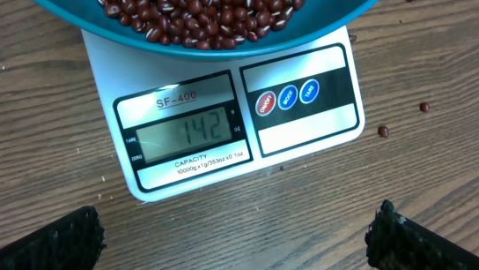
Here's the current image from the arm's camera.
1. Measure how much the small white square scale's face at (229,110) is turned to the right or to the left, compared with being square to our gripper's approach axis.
11° to the right
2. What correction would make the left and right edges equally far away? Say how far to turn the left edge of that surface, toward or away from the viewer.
turn it 7° away from the viewer
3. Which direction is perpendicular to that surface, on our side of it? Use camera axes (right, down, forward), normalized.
x=0.16, y=0.11, z=-0.98
